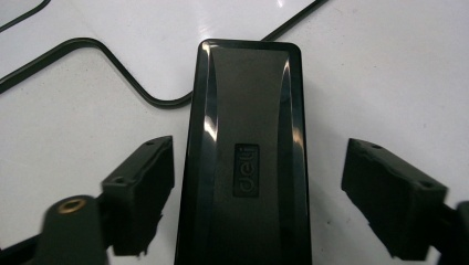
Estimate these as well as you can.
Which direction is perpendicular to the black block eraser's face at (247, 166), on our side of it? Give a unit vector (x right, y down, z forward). (-0.02, -0.34, -0.94)
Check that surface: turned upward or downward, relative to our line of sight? Up.
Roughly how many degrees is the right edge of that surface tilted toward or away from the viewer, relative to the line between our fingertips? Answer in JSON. {"direction": "toward", "degrees": 2}
